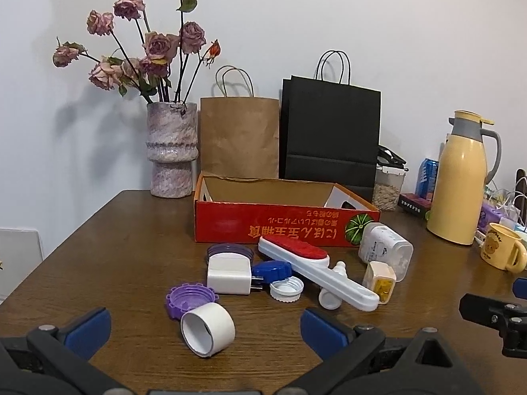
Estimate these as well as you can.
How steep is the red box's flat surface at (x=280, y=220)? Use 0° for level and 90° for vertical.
87°
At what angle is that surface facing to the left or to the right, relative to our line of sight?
to the right by 12°
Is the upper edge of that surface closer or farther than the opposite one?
closer
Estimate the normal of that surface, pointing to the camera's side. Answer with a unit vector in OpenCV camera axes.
[0.15, 0.31, -0.94]
